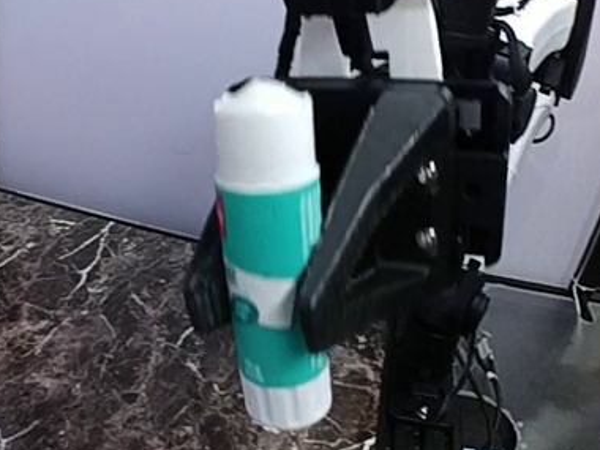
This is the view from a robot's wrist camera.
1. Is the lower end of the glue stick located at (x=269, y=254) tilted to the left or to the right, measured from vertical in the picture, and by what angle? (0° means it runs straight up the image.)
right by 2°
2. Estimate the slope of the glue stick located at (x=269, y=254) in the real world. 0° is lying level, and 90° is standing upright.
78°
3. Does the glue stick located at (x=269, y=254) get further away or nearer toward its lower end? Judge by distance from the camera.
further away
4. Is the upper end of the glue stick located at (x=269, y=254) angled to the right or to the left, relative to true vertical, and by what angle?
left by 8°
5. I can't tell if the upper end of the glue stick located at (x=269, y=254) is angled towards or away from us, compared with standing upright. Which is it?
away
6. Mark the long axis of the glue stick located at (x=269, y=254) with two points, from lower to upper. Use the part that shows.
(x=279, y=430) and (x=265, y=77)
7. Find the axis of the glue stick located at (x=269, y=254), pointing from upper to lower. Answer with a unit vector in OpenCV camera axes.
x=0.01, y=0.93, z=0.36
